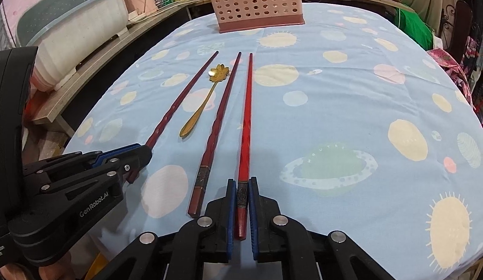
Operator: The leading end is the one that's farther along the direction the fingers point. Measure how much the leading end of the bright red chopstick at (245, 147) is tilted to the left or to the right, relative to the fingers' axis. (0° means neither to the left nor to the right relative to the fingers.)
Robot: 4° to the right.
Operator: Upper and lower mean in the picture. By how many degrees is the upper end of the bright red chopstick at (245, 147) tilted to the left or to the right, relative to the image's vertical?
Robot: 4° to the right.
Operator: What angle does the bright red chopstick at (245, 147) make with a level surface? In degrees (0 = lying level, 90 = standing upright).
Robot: 1°.
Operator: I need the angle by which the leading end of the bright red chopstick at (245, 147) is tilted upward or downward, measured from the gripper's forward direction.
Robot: 35° upward.
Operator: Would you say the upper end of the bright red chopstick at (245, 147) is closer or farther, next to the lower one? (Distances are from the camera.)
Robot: Farther.
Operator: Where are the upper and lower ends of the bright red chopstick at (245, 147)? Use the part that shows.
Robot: (251, 53) and (239, 240)
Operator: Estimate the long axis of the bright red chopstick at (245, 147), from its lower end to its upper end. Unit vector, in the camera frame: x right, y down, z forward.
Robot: [0.06, -0.77, 0.64]
